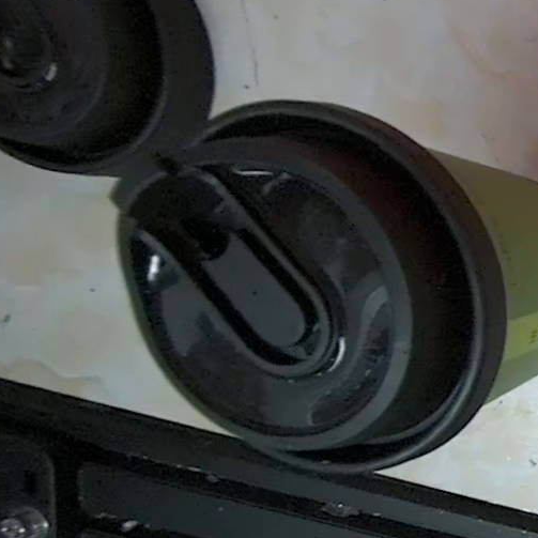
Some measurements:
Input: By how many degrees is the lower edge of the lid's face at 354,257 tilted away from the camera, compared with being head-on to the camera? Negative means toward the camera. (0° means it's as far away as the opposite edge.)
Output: 6
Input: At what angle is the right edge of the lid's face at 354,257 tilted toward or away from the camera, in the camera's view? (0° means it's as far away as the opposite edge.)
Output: toward by 39°
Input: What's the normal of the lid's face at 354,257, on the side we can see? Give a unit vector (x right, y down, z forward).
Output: x=-0.68, y=0.10, z=-0.73
